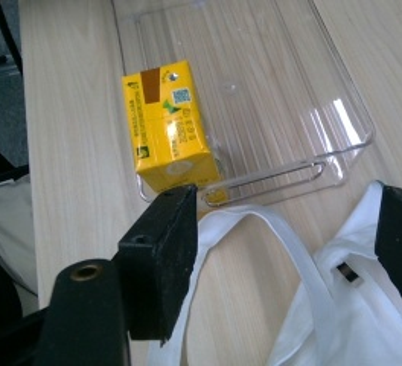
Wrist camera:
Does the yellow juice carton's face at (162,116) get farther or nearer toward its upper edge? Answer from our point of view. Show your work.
Normal (right, down, forward): [-0.20, -0.35, -0.91]
Result: Farther
